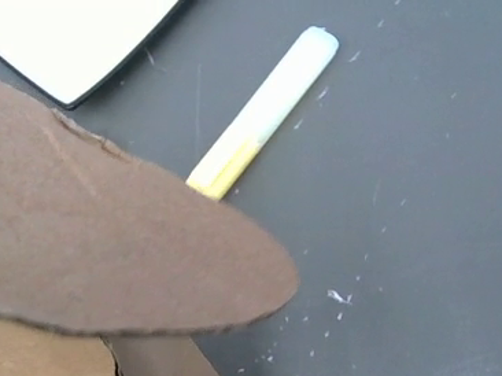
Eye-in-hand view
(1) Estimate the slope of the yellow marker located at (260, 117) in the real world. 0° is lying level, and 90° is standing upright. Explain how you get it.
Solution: Ends: upper (329, 32); lower (200, 194)
Axis, lower to upper (right, down, forward): [0.61, -0.75, 0.24]
Up: [-0.22, -0.40, -0.89]
Result: 2 degrees
